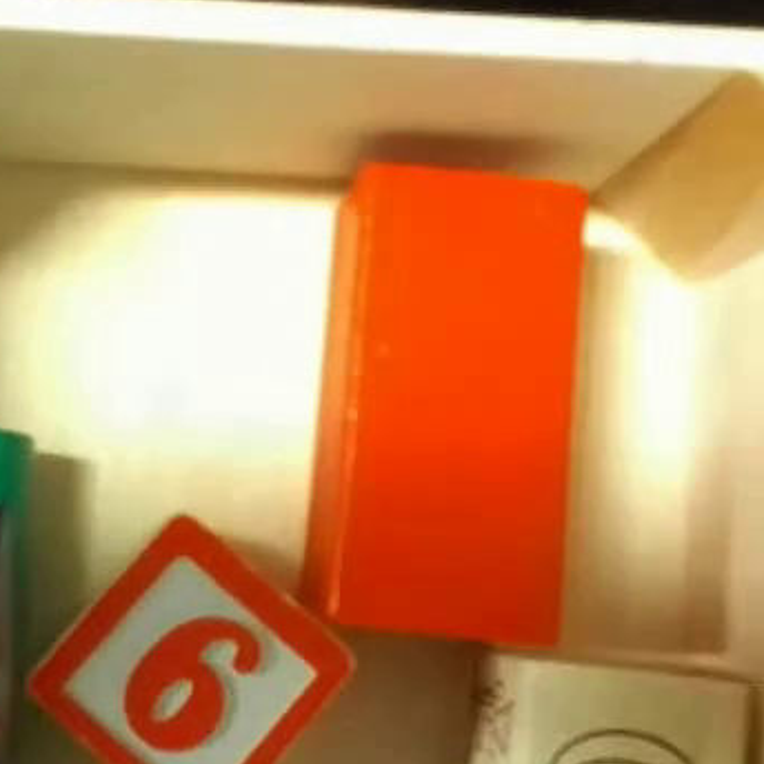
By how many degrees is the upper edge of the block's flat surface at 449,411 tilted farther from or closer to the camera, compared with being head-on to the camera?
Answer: farther by 5°
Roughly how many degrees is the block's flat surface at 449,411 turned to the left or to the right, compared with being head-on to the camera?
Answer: right by 14°
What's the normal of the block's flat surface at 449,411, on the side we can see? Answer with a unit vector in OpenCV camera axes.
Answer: x=0.19, y=-0.11, z=-0.98
